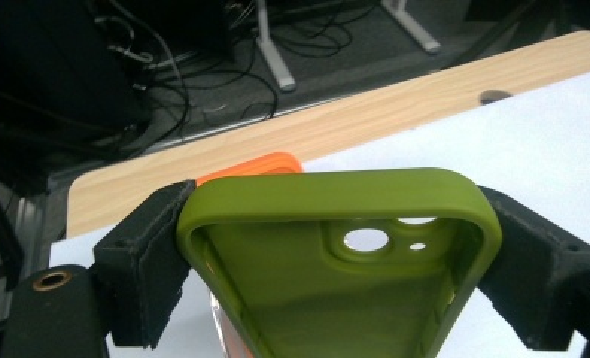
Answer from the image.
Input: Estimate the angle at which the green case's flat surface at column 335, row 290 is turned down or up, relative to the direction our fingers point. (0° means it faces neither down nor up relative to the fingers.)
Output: 20 deg down
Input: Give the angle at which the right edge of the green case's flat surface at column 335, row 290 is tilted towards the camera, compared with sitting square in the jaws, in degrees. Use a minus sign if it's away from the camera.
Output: 2
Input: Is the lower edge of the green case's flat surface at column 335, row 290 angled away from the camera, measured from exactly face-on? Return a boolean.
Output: True
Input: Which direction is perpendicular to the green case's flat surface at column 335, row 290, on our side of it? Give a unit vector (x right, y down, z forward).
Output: [-0.05, 0.60, -0.80]
